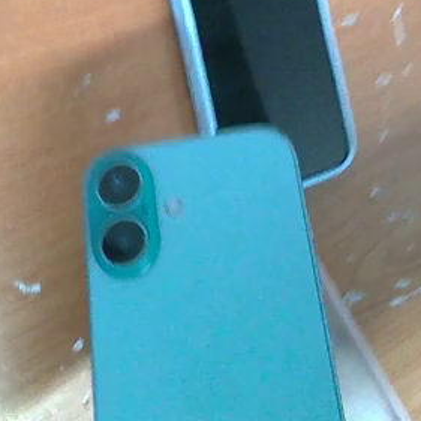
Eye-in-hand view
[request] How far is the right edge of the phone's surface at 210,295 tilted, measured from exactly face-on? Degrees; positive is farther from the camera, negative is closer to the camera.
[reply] -5
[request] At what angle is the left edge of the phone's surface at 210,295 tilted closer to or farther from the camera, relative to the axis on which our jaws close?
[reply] farther by 4°
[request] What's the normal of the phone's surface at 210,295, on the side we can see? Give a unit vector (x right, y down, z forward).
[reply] x=-0.08, y=-0.13, z=-0.99
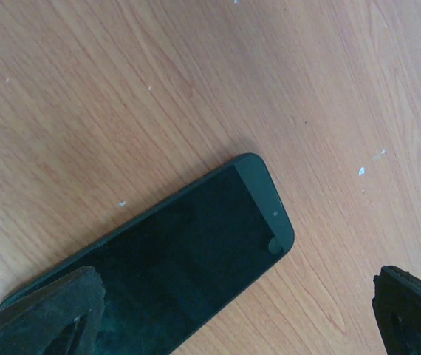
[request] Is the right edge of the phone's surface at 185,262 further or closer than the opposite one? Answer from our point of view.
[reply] further
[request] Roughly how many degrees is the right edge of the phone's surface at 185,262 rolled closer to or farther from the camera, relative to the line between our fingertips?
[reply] farther by 30°
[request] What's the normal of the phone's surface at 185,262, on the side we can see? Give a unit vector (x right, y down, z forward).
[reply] x=0.42, y=0.03, z=-0.91
